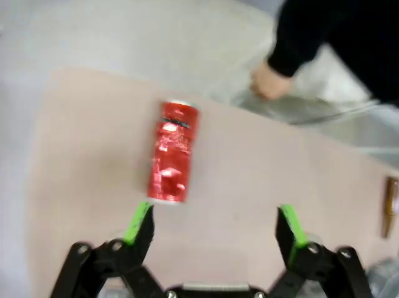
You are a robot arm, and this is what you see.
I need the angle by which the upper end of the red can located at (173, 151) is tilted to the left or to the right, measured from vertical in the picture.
Right by 8°.
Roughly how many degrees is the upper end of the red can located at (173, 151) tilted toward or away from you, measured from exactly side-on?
Away by 7°.
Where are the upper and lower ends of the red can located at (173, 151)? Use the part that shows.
(181, 101) and (166, 202)
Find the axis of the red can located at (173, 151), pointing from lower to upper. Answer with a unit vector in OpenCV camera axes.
x=0.13, y=-0.98, z=0.14
